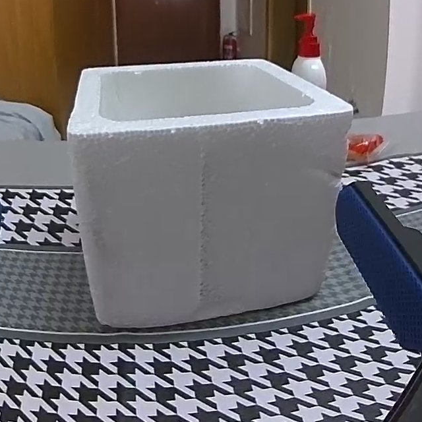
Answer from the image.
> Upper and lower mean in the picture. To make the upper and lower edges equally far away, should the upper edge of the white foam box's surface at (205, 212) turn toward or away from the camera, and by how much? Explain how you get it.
Normal (right, down, forward): (0.25, 0.52, -0.81)
Result: turn it 33 degrees away from the camera
